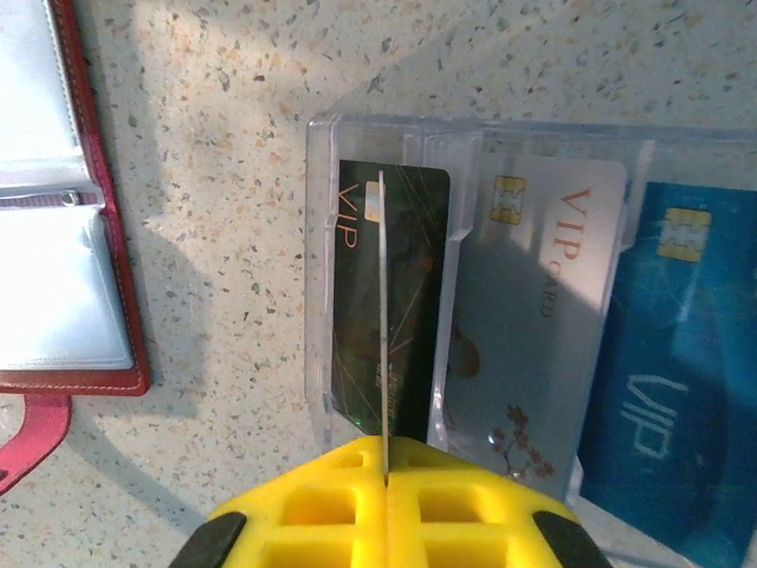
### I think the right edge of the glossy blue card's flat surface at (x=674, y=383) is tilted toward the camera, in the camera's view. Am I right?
yes

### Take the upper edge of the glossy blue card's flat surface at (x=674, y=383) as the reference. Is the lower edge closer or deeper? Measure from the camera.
deeper

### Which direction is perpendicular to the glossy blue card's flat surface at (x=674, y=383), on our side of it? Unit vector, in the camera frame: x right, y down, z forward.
[-0.72, 0.16, -0.68]

